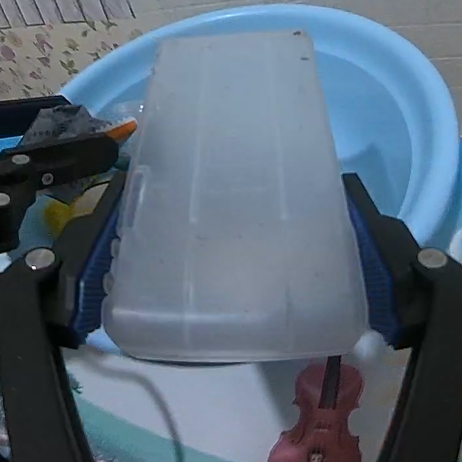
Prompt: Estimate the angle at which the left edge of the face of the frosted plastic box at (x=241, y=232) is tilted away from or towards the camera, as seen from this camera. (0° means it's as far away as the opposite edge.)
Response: 0°.

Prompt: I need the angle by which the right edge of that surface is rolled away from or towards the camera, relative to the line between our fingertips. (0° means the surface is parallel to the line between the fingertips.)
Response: 1° towards.

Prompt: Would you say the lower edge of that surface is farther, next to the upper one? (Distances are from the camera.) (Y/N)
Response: N

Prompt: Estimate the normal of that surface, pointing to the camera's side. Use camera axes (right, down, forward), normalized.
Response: x=-0.02, y=-0.47, z=-0.88

